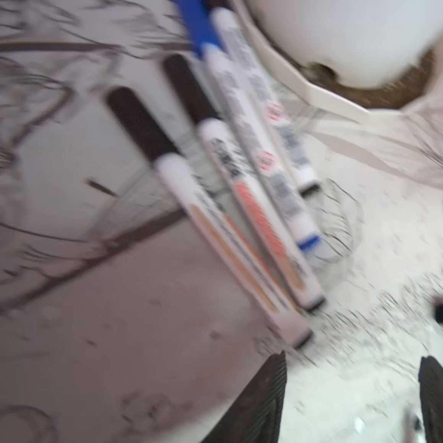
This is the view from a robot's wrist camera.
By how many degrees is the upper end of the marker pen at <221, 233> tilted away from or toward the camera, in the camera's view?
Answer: Away from the camera by 8 degrees.
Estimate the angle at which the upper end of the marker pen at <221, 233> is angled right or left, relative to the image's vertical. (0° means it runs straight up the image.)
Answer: Left by 37 degrees.
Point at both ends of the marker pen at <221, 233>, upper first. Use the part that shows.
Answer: <113, 89> and <303, 343>
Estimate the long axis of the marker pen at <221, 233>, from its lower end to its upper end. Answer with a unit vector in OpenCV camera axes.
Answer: x=-0.57, y=-0.81, z=0.14
